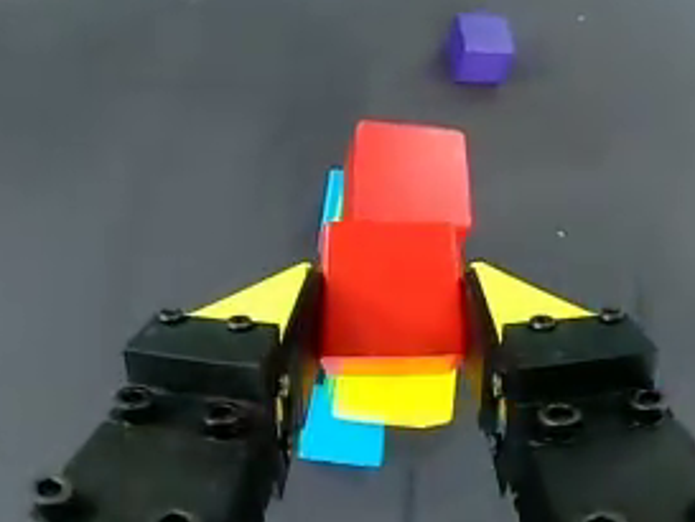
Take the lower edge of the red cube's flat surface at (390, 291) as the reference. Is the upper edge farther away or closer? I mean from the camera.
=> farther away
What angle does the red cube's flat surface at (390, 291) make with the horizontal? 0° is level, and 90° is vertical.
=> 5 degrees
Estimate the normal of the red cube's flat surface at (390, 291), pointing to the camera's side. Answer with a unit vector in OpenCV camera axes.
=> [-0.01, -0.33, -0.95]
